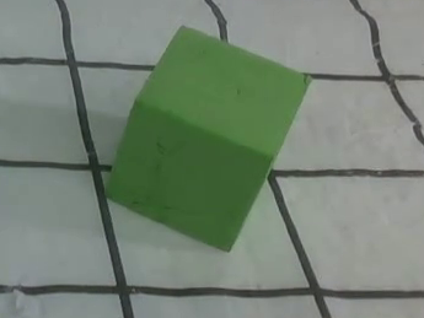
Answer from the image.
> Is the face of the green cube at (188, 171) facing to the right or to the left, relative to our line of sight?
left
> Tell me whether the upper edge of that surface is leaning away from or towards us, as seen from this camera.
towards
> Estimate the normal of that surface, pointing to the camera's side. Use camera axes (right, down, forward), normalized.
(-0.30, 0.57, -0.76)
